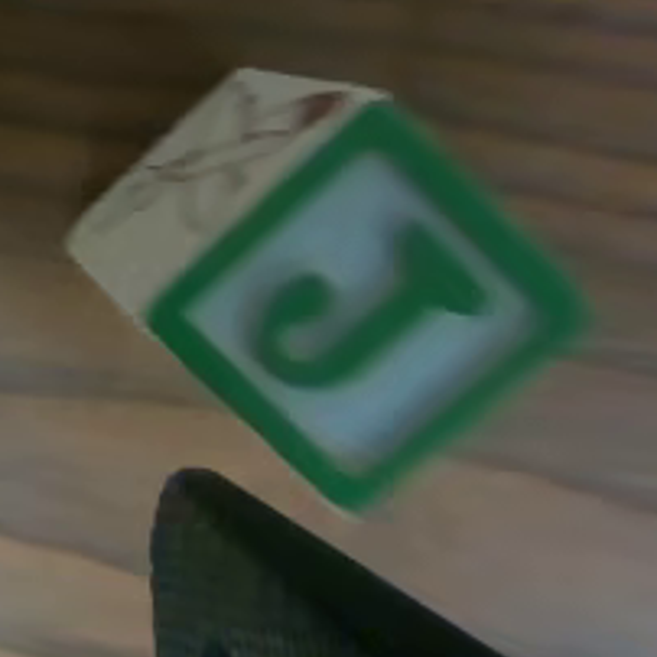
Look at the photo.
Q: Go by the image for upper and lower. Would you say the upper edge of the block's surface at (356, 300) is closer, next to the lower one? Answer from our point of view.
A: yep
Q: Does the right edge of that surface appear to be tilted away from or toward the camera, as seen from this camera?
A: away
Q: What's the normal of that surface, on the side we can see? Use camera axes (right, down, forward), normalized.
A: [0.41, 0.27, -0.87]
